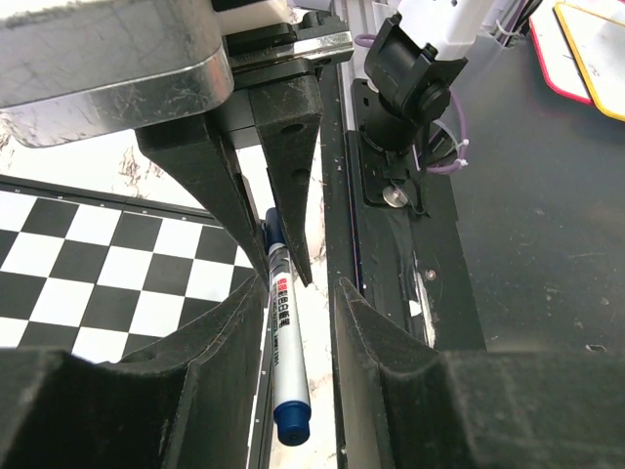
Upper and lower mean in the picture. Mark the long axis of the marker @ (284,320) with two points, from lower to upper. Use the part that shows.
(296,445) and (272,208)
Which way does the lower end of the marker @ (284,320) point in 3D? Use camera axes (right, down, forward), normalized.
x=0.13, y=0.46, z=-0.88
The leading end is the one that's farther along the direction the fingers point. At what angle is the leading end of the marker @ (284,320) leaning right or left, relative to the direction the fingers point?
8 deg left
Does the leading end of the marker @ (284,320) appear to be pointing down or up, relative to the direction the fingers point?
Down
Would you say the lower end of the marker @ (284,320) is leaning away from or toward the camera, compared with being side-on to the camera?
Toward
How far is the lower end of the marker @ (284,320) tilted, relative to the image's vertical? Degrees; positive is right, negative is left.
6
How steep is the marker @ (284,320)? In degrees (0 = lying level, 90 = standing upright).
36 deg
